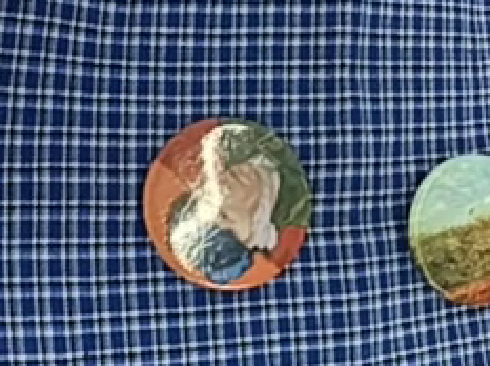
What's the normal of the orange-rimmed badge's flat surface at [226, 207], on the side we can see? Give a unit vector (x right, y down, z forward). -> (0.23, -0.09, -0.97)
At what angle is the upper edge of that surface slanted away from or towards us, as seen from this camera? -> away by 3 deg
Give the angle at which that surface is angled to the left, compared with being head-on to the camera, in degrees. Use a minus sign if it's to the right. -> -12
